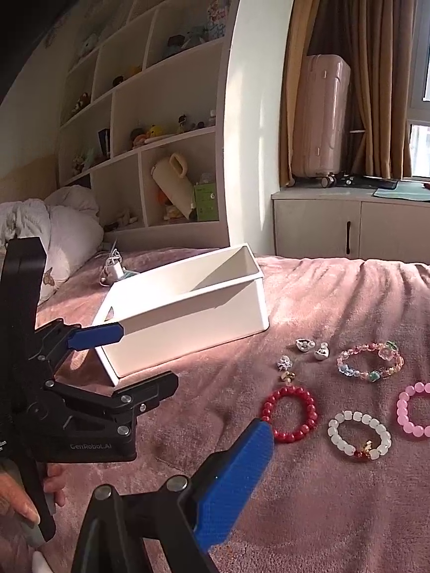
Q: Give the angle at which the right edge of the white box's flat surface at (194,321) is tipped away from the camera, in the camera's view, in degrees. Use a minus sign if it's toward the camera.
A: 2
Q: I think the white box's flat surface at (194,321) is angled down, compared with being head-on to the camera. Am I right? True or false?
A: true
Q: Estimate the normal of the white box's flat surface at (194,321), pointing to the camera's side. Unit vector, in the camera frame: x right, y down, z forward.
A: x=0.07, y=0.42, z=-0.91
